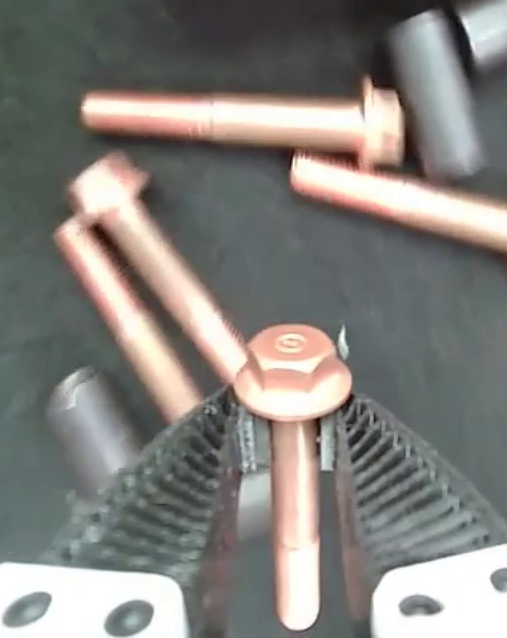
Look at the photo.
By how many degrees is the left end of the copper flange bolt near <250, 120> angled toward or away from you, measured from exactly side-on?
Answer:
Away from me by 4 deg
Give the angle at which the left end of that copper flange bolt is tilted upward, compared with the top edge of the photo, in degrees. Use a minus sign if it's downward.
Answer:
3
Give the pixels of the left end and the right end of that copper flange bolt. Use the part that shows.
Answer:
<81, 110> and <405, 129>
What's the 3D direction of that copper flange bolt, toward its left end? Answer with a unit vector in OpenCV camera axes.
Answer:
x=-1.00, y=-0.02, z=0.06
